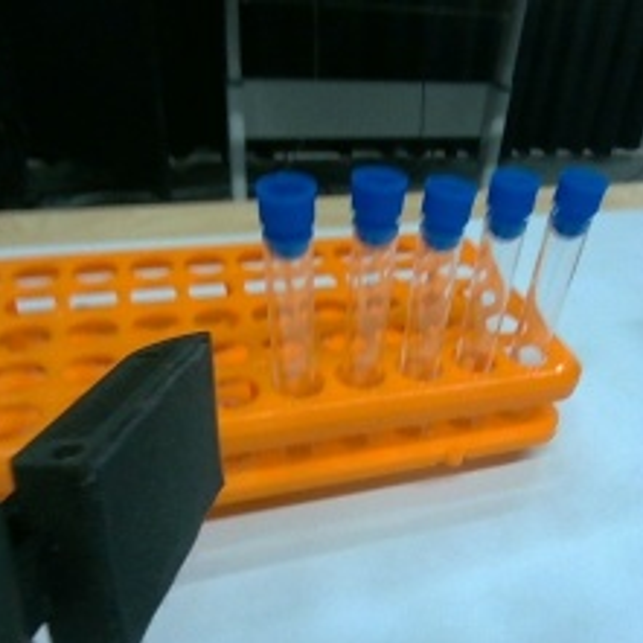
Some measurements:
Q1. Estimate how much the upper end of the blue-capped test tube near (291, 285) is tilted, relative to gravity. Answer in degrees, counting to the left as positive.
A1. 1

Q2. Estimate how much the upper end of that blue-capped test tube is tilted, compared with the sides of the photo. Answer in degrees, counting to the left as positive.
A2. 1

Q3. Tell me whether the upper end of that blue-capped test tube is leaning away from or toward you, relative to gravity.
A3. toward

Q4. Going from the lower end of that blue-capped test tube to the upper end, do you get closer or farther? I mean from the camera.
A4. closer

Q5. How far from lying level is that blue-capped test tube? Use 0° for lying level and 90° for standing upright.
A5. 81°

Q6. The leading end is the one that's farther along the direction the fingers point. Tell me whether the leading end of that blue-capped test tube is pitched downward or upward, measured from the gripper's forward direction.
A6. down

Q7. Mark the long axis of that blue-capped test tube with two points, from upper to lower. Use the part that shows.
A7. (289, 173) and (294, 394)

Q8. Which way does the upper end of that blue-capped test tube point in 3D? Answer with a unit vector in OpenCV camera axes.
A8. [0.02, -0.73, -0.68]

